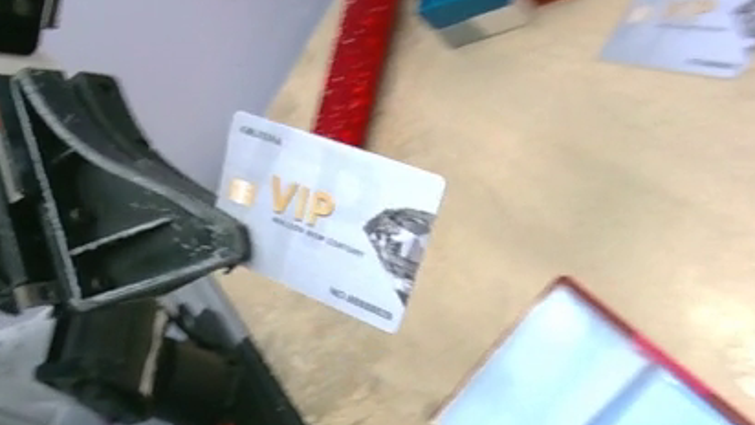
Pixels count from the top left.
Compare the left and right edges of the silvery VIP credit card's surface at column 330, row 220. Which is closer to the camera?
right
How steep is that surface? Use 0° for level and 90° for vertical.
37°
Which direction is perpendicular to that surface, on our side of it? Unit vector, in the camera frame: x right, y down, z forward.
(-0.43, 0.04, -0.90)
